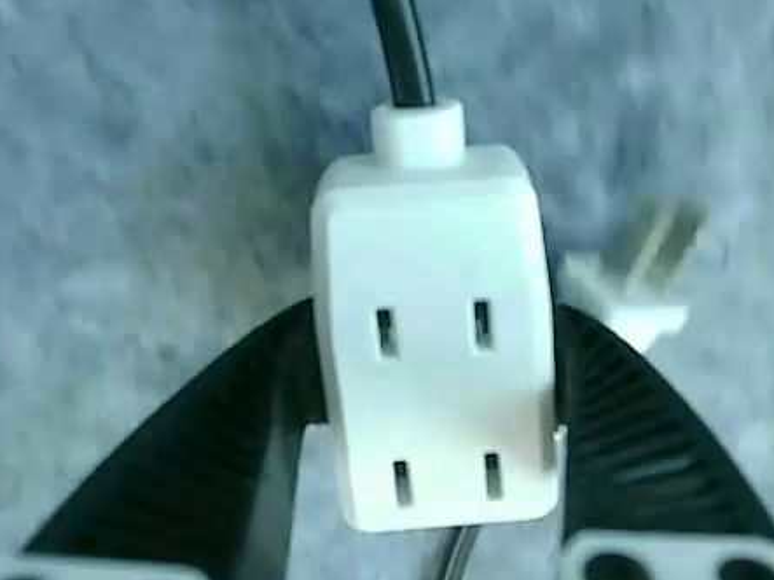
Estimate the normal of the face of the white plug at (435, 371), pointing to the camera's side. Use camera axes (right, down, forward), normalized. x=-0.02, y=0.38, z=-0.92
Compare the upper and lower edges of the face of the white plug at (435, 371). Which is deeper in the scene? The lower edge.
